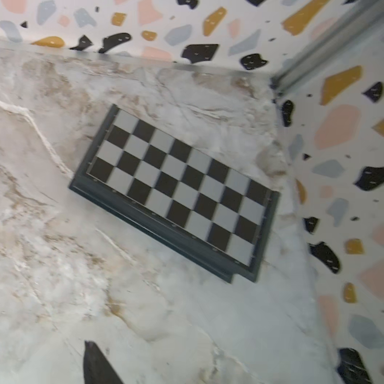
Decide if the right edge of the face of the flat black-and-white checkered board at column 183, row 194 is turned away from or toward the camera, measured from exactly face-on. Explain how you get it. Normal (right, down, forward): [0.56, -0.35, -0.75]
Result: Away from the camera
